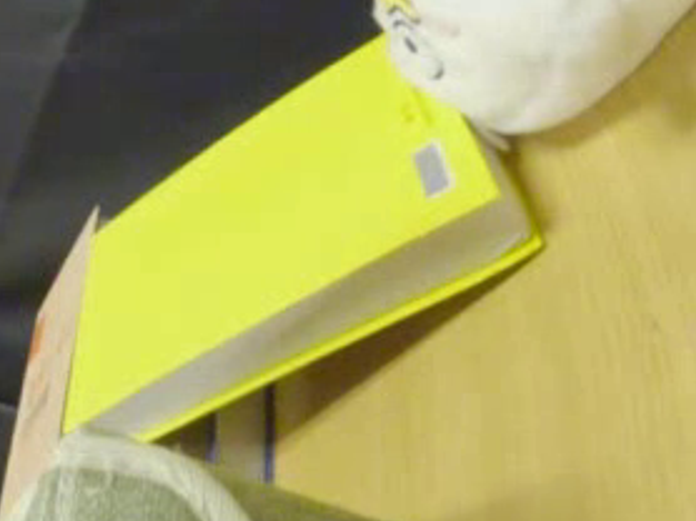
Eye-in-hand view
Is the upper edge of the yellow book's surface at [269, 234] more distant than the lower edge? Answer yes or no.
yes
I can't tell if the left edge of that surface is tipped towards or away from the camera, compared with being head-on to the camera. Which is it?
away
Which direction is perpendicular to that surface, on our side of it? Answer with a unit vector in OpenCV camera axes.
[-0.60, -0.52, -0.61]
